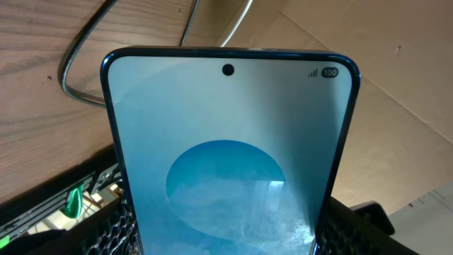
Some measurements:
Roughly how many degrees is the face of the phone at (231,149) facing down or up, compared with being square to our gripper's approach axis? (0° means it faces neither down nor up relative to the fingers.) 3 deg up.
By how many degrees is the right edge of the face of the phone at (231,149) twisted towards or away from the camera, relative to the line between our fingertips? 2 deg towards the camera.
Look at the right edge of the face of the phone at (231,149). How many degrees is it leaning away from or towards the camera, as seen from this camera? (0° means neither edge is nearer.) 1 deg towards the camera.
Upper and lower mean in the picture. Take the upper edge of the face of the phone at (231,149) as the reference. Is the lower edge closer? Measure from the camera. No.
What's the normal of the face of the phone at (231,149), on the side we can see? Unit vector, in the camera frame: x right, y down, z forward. [-0.04, 0.39, -0.92]
